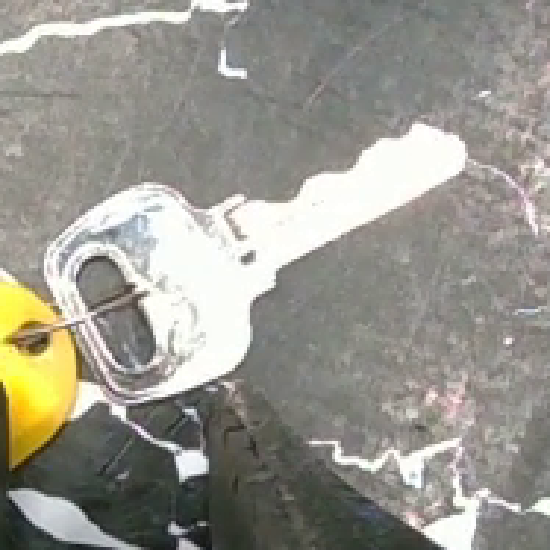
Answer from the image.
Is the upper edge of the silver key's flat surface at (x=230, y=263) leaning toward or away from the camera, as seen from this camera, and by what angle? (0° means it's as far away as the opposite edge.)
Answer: away from the camera by 5 degrees
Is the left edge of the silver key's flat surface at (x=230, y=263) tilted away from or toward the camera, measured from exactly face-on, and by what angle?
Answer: toward the camera by 6 degrees
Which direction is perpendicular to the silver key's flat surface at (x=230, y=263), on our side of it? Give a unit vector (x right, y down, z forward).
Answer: x=0.14, y=-0.09, z=-0.99
